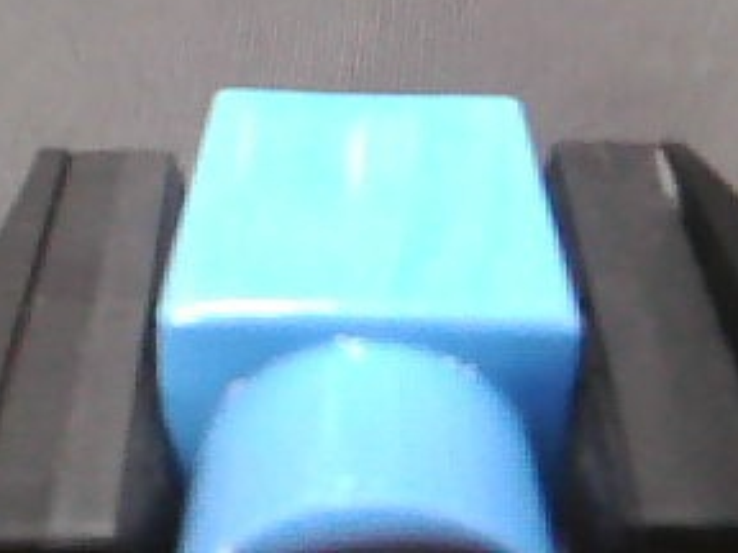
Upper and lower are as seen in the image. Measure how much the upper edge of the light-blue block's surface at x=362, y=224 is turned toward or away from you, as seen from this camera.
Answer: 51 degrees away from me.
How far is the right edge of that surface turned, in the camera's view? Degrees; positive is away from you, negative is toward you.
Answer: 6
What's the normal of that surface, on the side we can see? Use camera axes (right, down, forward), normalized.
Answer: x=0.06, y=-0.75, z=-0.66
